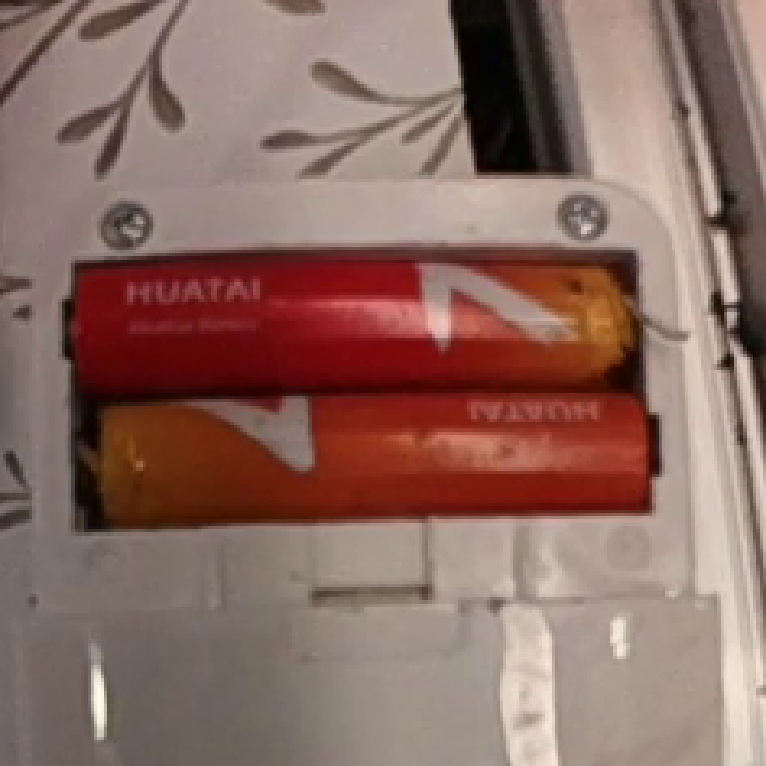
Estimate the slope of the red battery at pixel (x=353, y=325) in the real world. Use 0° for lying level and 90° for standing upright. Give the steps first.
Ends: right (x=635, y=334); left (x=72, y=330)
Axis, left to right (right, down, forward): (1.00, 0.01, 0.08)
Up: (-0.07, -0.23, -0.97)
Result: 8°.
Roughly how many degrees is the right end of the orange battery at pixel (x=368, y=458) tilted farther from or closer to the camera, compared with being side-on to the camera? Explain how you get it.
Ends: right (x=651, y=457); left (x=86, y=469)
Axis, left to right (right, down, forward): (1.00, -0.02, 0.06)
Result: 3° farther from the camera.
